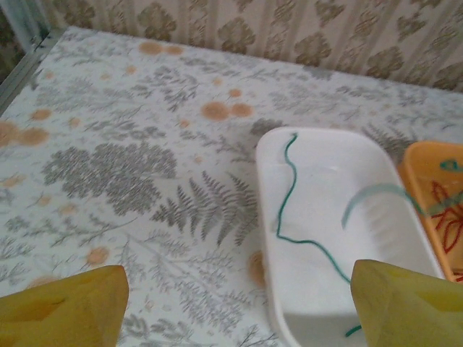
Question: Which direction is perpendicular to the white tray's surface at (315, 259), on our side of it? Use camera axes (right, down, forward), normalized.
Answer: x=0.13, y=-0.54, z=-0.83

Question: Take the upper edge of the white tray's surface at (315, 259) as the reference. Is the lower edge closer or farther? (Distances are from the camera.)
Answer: Closer.

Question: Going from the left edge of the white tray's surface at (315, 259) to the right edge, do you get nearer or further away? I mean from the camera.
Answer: Further away.

